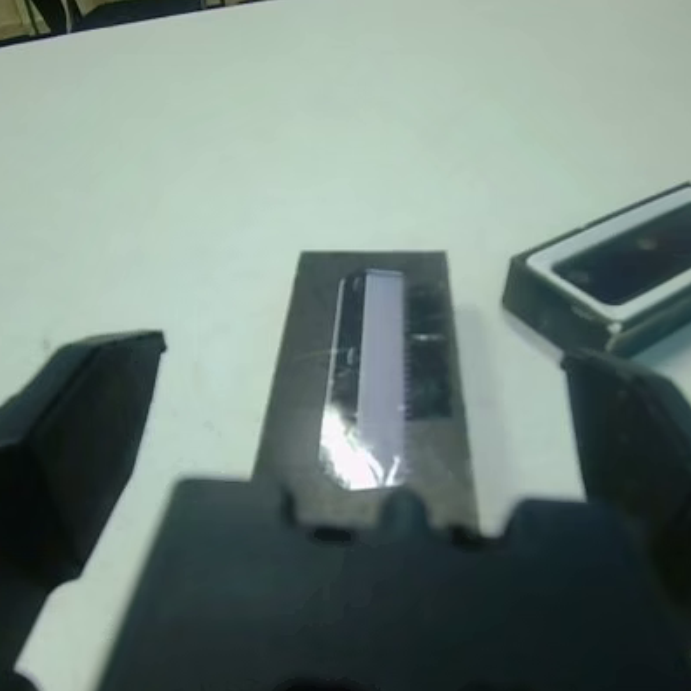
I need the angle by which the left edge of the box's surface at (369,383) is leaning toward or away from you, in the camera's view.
0°
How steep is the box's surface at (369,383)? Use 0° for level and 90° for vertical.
1°
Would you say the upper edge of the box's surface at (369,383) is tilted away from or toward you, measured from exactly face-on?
away
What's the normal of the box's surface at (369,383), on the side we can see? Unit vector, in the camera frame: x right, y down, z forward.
(-0.04, -0.74, -0.67)
